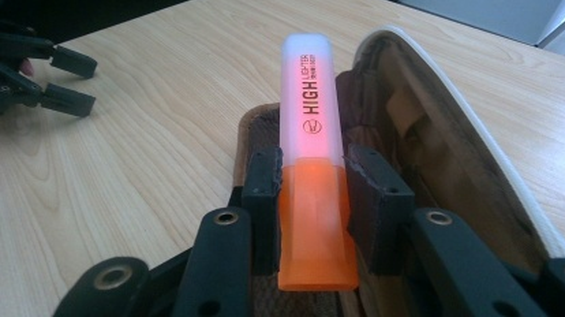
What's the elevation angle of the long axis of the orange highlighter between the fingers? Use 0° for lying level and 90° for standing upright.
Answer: 12 degrees
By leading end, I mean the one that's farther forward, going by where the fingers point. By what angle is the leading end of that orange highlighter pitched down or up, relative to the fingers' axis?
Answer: 41 degrees up
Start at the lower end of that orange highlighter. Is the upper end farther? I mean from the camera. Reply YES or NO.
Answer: YES
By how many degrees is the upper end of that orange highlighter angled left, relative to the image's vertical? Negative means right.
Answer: 3
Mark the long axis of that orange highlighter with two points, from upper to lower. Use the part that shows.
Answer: (x=304, y=33) and (x=317, y=289)
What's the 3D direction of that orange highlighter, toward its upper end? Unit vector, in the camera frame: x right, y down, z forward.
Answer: (0.00, -0.87, 0.50)
